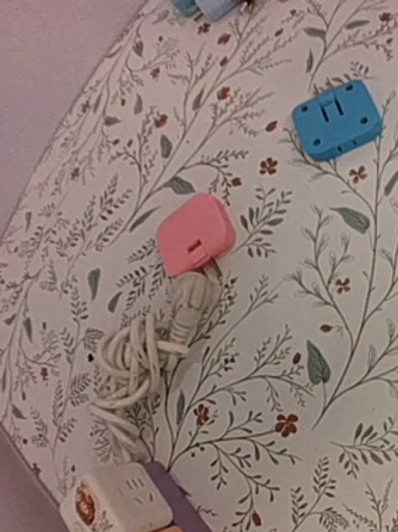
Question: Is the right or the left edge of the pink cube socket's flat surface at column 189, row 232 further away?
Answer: The left edge

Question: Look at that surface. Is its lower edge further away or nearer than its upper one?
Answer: Nearer

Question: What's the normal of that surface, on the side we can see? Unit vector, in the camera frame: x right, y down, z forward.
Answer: [-0.54, -0.21, -0.81]

